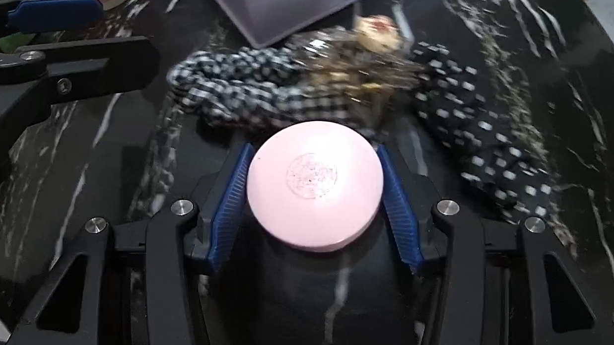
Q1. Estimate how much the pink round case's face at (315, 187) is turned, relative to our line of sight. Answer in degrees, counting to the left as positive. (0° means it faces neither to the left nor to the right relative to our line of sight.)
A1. 7

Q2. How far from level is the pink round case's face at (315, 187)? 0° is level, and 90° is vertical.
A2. 2 degrees.

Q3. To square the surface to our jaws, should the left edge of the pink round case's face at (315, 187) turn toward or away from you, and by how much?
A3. Turn it 7 degrees toward me.

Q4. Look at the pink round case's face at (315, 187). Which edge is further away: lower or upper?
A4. The upper edge.

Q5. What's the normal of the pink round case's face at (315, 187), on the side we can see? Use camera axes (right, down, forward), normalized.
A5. x=-0.14, y=-0.35, z=-0.93

